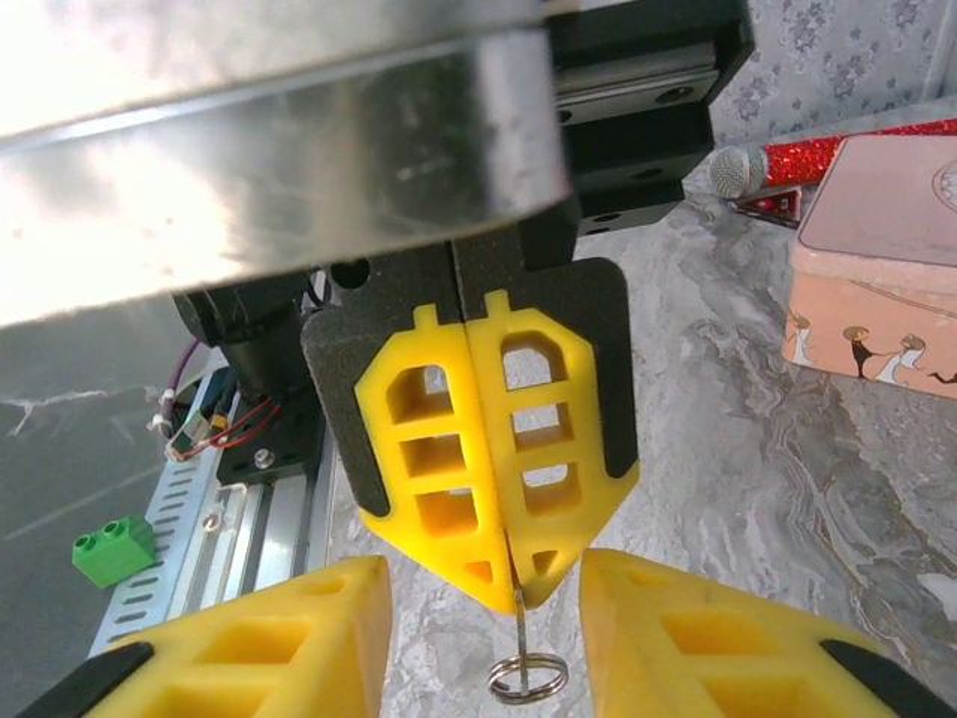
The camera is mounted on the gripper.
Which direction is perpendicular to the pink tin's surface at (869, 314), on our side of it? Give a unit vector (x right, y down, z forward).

x=-0.55, y=0.62, z=-0.55

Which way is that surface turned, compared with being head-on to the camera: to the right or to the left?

left

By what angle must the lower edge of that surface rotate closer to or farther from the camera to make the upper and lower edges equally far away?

turn it 36 degrees closer to the camera

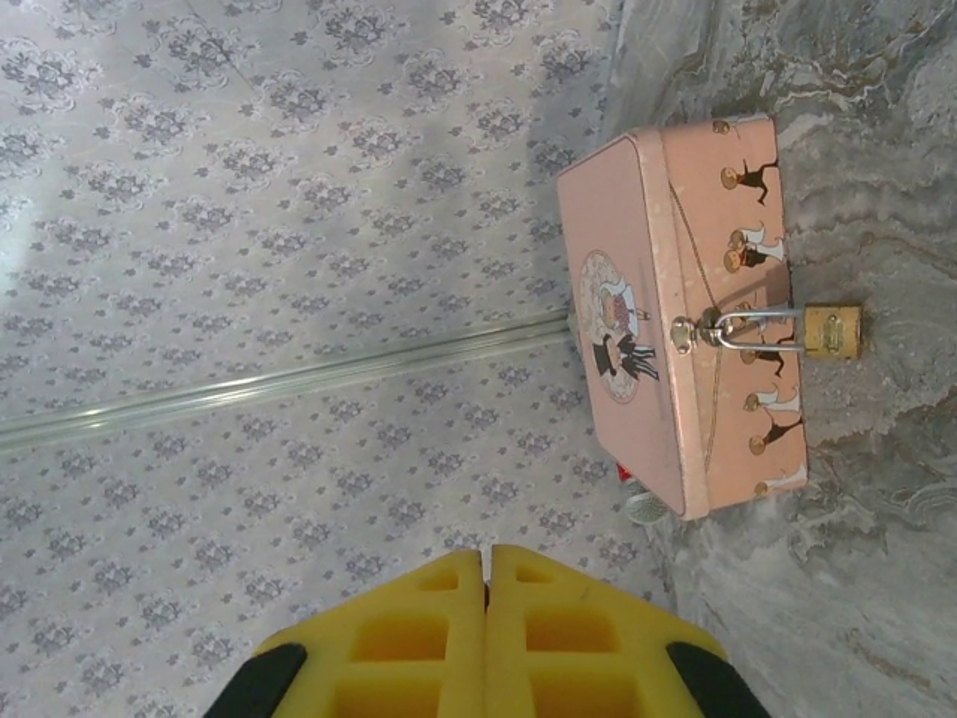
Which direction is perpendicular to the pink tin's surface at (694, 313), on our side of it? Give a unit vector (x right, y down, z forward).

x=0.17, y=0.13, z=-0.98

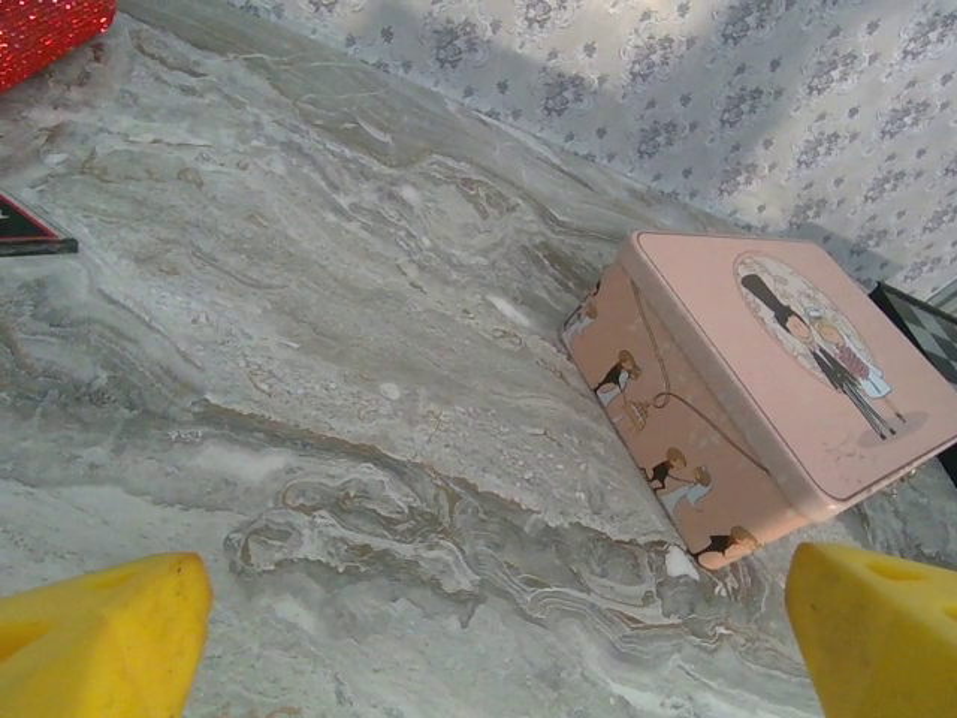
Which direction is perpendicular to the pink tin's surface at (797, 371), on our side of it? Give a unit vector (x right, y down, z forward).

x=0.43, y=-0.59, z=-0.69

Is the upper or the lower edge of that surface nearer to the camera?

lower

